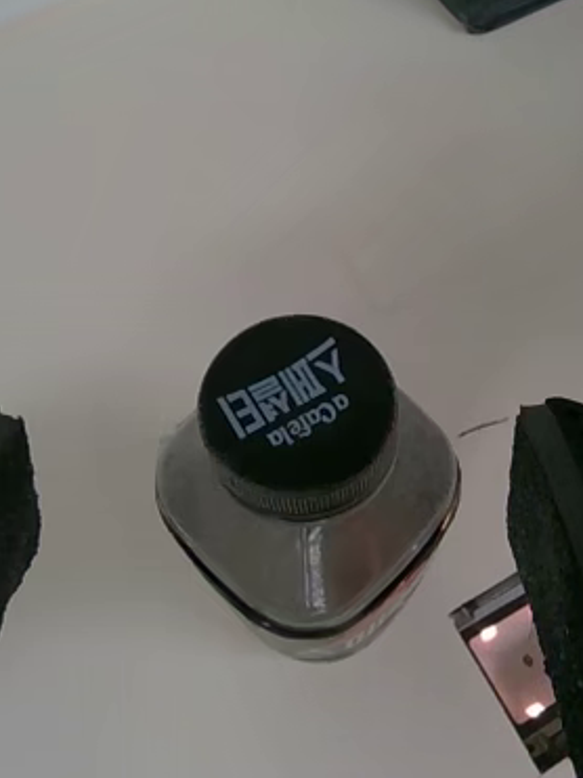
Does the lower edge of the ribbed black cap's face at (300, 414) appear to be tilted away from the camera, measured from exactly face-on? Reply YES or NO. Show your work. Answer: Normal (right, down, forward): (-0.05, -0.40, -0.91)
Result: NO
